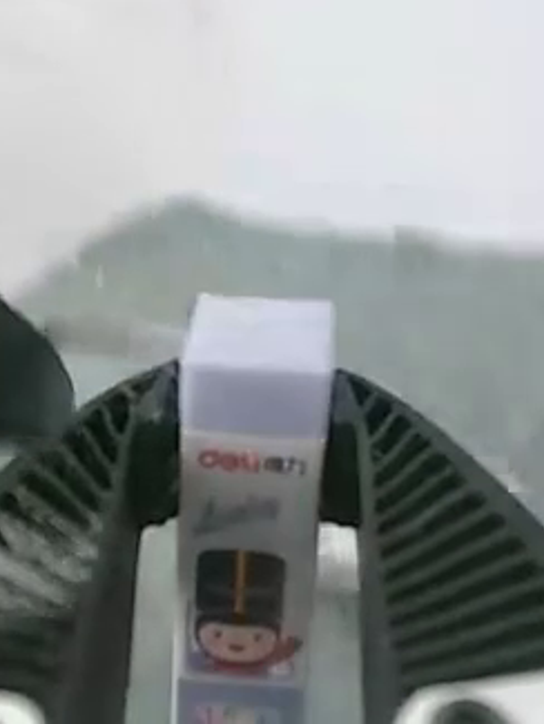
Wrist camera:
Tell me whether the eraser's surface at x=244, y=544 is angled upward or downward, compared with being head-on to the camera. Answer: down
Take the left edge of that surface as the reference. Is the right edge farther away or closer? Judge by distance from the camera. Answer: closer
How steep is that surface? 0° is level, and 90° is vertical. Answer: 86°
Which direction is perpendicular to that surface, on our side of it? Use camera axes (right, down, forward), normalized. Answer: x=-0.11, y=0.52, z=-0.85
